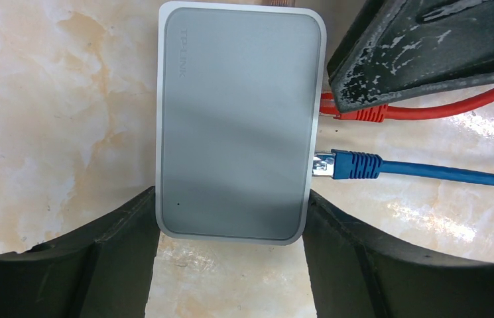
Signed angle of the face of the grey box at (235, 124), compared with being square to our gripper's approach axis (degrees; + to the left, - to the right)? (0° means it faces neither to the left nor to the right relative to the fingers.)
1

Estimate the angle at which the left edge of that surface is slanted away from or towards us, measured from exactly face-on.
0°

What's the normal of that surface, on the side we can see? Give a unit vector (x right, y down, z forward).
(0.04, 0.18, -0.98)

